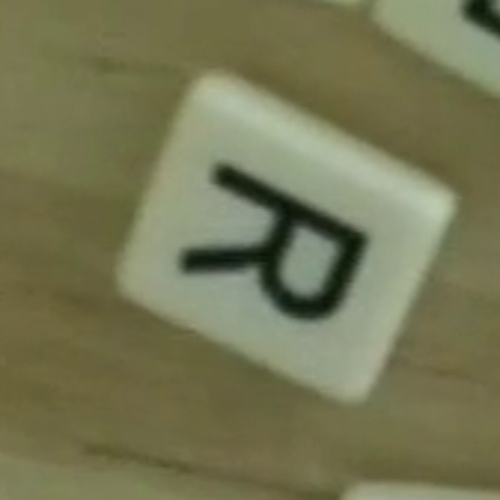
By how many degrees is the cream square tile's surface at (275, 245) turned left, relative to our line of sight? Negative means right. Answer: 23
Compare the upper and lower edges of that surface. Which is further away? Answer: the lower edge
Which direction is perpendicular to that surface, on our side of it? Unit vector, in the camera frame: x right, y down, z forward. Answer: x=-0.37, y=0.36, z=-0.86
